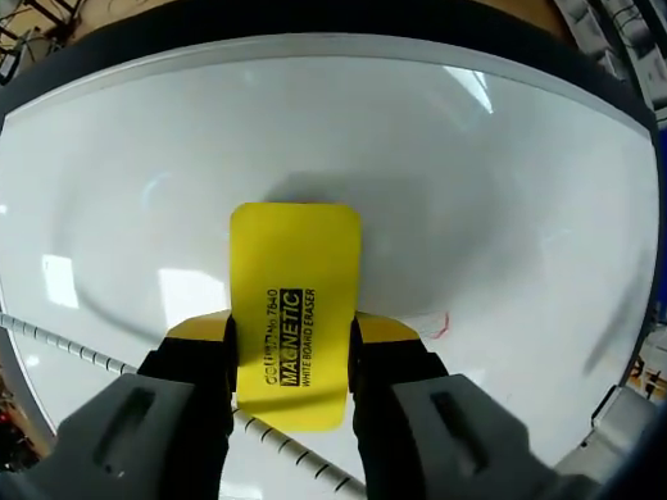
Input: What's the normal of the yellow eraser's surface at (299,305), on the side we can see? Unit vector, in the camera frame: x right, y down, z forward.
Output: [0.17, 0.08, -0.98]
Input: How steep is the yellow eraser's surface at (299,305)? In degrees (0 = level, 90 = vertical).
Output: 6 degrees
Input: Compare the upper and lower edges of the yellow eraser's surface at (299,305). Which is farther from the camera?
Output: lower
